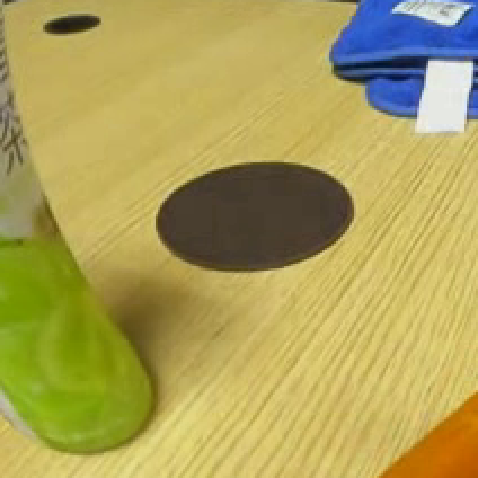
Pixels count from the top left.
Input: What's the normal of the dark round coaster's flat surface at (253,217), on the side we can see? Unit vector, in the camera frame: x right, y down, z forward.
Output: [-0.17, -0.81, -0.57]
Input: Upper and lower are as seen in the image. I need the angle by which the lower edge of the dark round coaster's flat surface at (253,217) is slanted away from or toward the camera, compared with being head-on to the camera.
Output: 57 degrees toward the camera
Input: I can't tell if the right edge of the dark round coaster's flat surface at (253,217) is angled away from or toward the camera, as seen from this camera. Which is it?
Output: toward the camera
